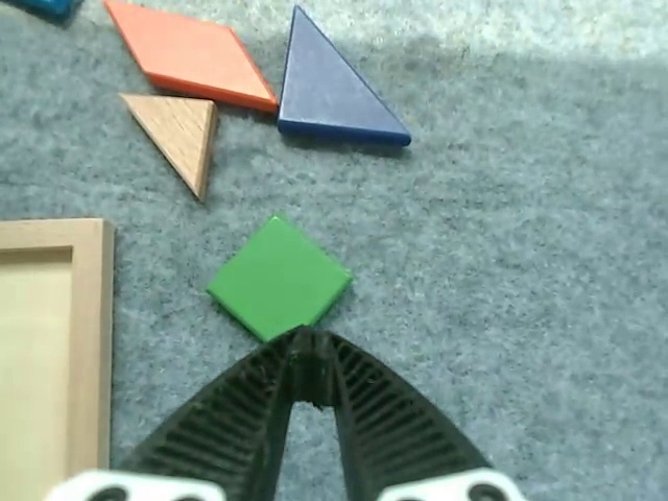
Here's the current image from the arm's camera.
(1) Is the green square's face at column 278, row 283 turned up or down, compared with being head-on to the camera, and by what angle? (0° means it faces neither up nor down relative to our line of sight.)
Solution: up by 6°
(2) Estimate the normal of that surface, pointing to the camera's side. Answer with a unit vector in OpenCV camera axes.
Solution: x=0.00, y=-0.18, z=-0.98
